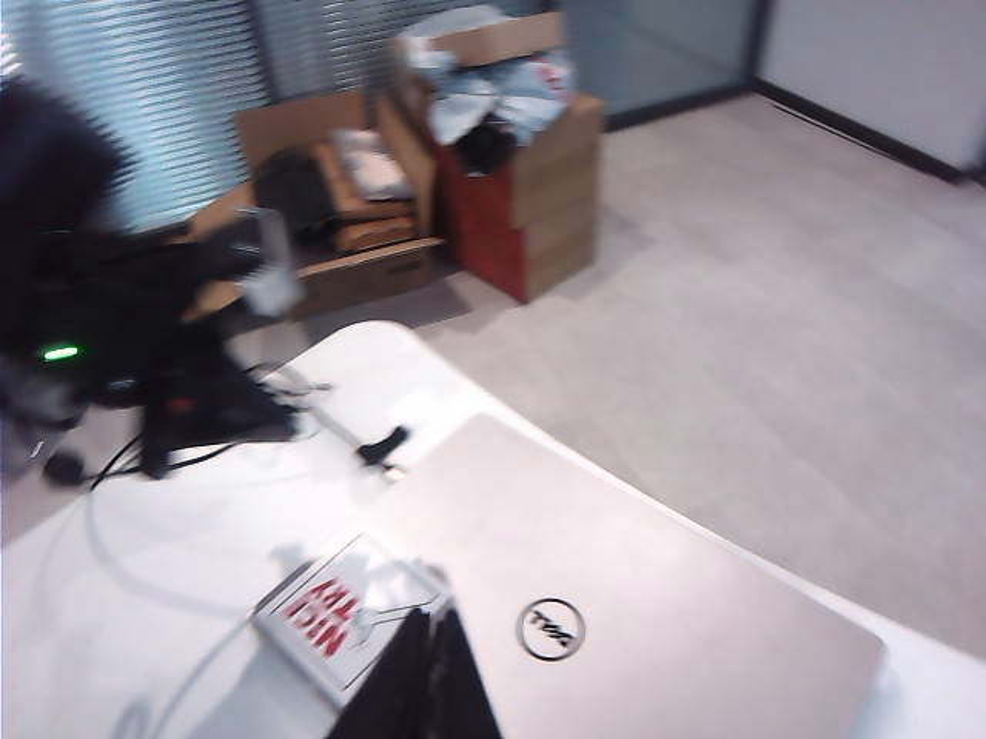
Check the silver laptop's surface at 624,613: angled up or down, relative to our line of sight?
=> Up
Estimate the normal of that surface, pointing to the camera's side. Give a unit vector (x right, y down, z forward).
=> x=-0.08, y=-0.74, z=-0.67
